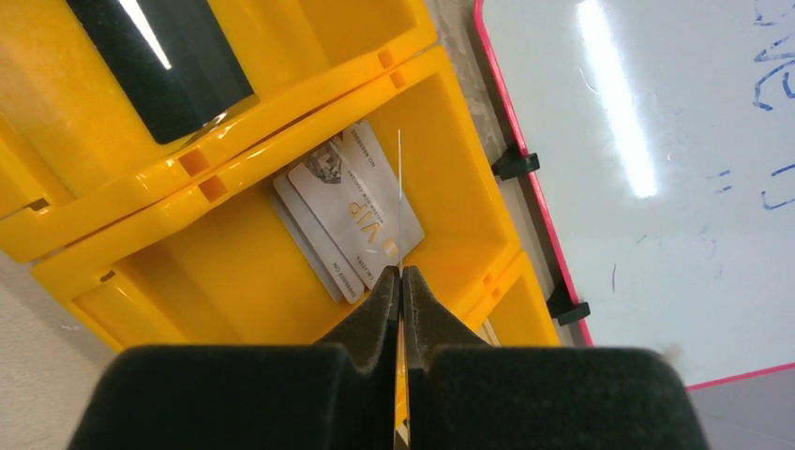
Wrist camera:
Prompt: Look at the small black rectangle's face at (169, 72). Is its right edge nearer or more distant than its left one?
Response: more distant

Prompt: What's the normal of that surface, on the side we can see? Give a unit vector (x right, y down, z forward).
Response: [0.60, 0.01, -0.80]

